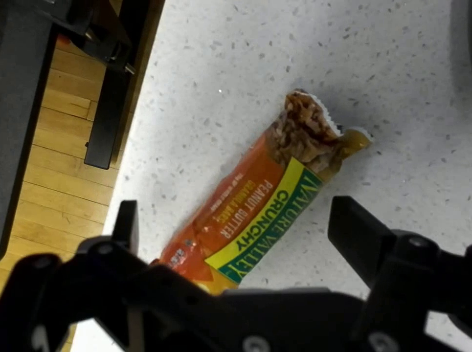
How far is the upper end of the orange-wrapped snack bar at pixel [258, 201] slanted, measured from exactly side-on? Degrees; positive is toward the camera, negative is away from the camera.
1
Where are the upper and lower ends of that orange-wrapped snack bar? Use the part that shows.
[335, 110] and [186, 286]
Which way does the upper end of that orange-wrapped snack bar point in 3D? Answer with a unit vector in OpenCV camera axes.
x=0.63, y=-0.78, z=0.00
